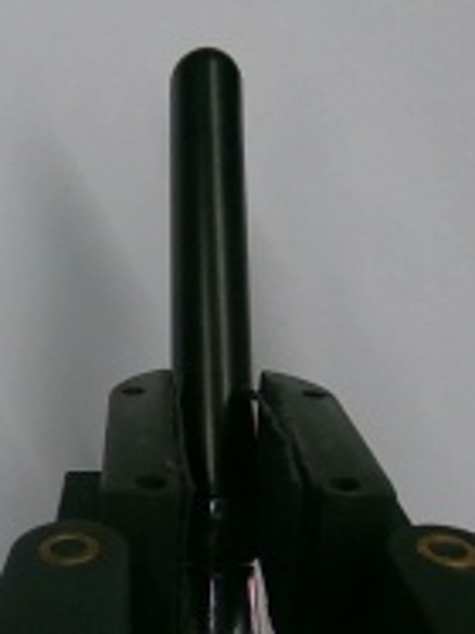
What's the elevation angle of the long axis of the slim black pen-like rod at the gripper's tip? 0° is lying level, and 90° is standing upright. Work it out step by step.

Ends: lower [217, 496]; upper [201, 49]
Axis, upper to lower (right, down, forward): x=0.05, y=0.97, z=-0.23
Up: x=0.28, y=-0.42, z=-0.86
Result: 11 degrees

